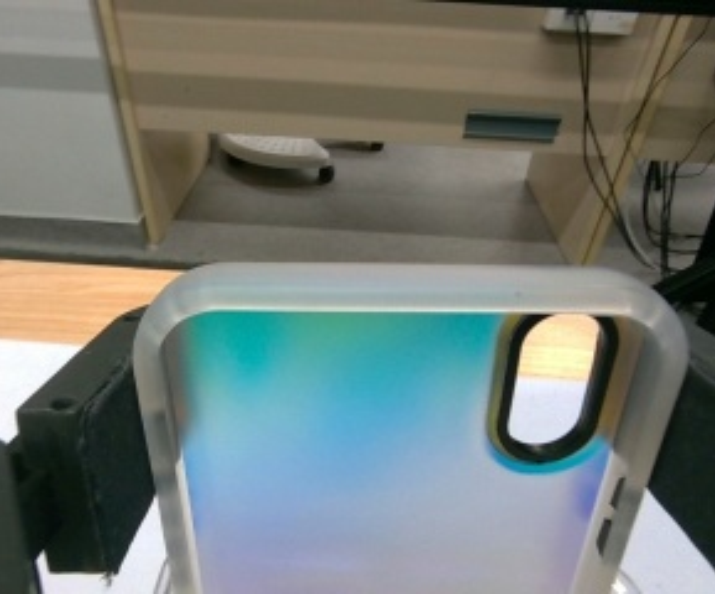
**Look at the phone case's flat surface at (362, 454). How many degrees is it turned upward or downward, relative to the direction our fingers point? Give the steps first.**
Normal (right, down, forward): x=0.05, y=0.43, z=-0.90
Fingers: x=-0.03, y=-0.31, z=0.95
Result: 8° down

